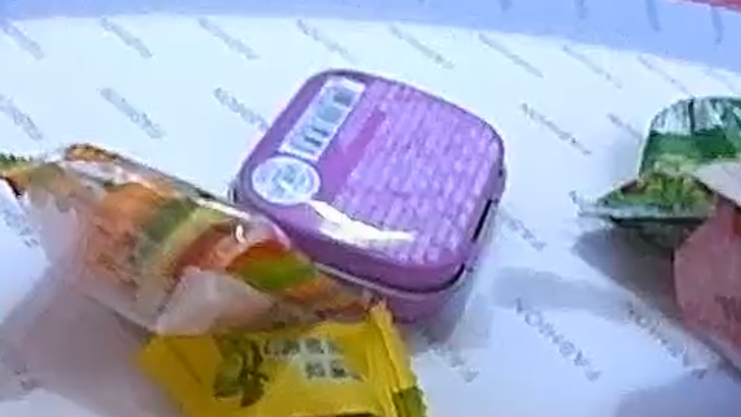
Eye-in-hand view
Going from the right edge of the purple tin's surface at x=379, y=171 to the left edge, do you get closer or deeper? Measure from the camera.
closer
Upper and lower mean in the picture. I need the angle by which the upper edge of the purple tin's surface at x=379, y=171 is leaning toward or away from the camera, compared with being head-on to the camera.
50° away
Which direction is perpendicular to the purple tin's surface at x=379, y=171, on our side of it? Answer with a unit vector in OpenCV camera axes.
(0.21, -0.72, -0.66)
